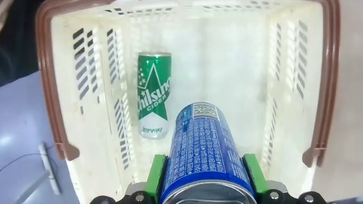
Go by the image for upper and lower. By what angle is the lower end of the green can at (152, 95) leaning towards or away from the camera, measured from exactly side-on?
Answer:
Away from the camera by 14°.
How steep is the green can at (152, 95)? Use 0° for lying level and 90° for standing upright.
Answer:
2°.
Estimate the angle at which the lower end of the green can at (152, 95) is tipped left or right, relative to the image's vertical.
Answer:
Left by 1°.
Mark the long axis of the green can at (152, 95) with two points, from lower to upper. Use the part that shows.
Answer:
(152, 138) and (153, 52)
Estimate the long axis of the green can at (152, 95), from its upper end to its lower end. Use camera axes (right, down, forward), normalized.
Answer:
[-0.05, 0.96, 0.26]
